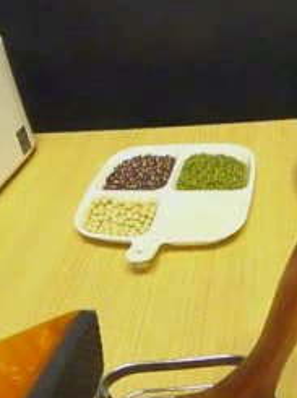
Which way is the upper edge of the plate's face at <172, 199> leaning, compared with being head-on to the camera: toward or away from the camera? away from the camera
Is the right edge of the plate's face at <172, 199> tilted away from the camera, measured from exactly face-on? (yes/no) no
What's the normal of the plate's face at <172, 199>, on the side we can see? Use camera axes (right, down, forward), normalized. [-0.20, -0.78, -0.60]
